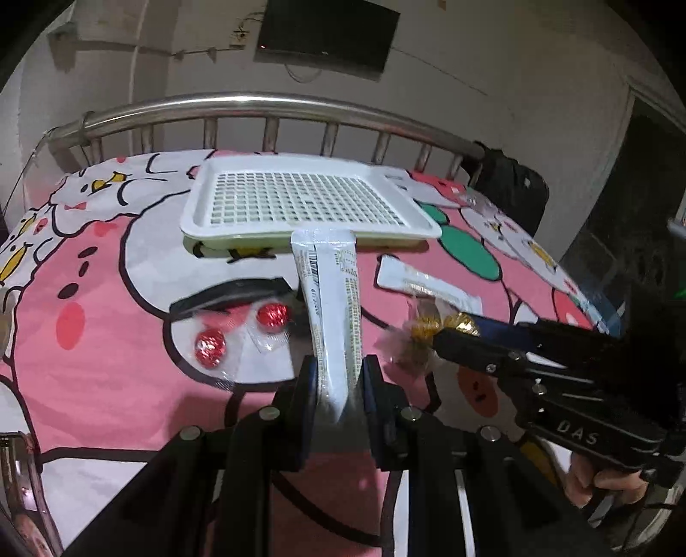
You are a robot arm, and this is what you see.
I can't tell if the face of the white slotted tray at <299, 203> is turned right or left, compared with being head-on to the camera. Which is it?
right
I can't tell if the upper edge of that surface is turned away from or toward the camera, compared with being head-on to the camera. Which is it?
away from the camera
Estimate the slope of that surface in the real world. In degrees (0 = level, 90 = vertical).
0 deg
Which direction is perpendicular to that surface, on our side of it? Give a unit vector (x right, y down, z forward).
x=0.24, y=-0.73, z=-0.65
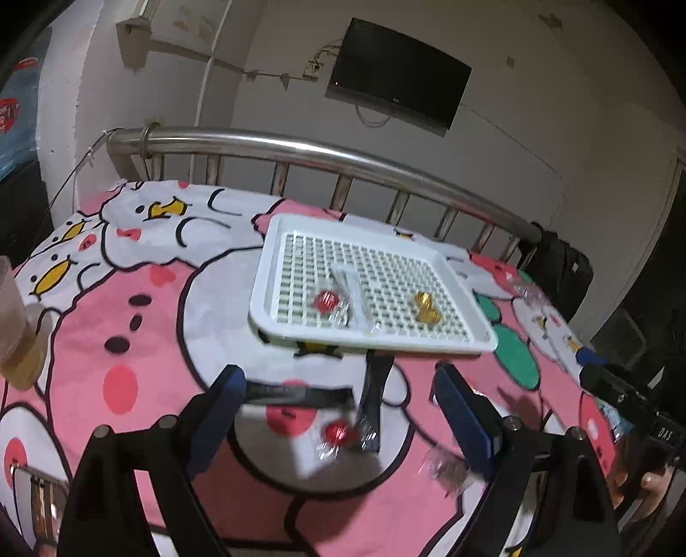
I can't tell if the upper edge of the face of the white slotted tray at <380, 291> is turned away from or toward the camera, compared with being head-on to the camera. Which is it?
away from the camera
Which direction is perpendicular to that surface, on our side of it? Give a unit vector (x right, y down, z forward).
x=0.29, y=-0.78, z=-0.56
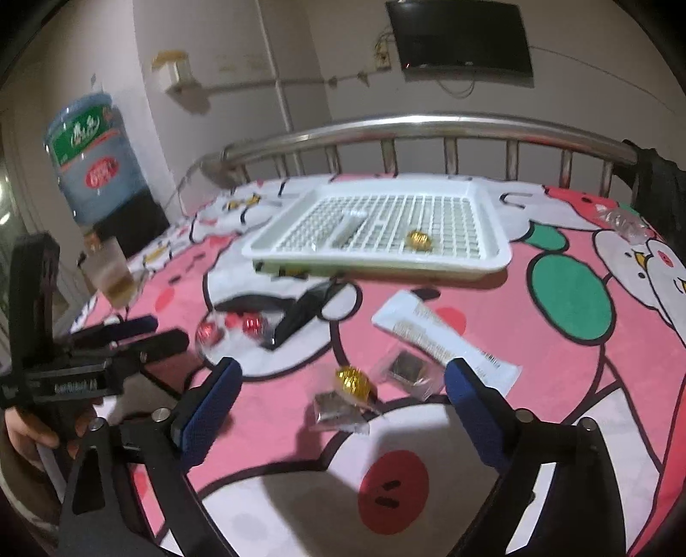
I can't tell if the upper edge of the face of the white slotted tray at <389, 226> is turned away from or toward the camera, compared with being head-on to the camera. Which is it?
away from the camera
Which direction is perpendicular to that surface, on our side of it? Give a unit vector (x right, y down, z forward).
x=-0.17, y=-0.78, z=-0.60
